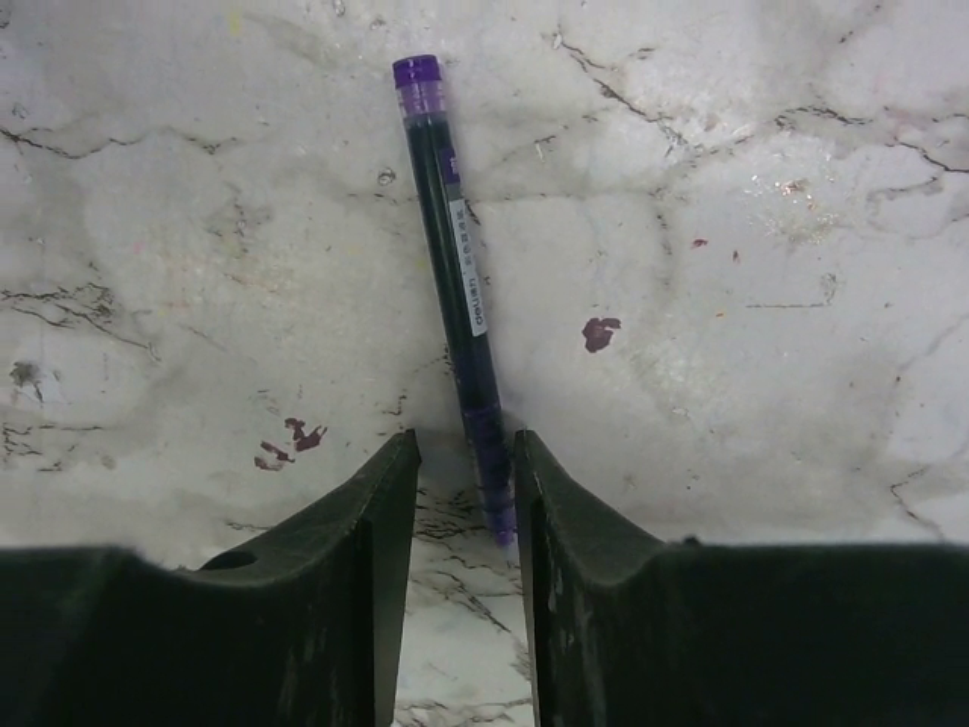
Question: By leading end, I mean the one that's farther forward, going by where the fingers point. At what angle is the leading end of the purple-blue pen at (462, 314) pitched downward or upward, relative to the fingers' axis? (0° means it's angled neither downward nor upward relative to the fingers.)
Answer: up by 60°

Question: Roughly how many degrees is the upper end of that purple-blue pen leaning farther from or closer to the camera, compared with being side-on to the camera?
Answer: closer by 17°

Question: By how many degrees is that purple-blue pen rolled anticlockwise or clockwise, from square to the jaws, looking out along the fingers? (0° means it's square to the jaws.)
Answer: anticlockwise by 10°

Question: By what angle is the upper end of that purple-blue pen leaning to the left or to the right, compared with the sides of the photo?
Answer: left by 11°

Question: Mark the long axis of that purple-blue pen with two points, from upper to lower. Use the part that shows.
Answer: (414, 57) and (508, 554)

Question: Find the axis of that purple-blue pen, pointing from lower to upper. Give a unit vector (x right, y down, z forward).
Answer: [-0.17, -0.93, -0.33]

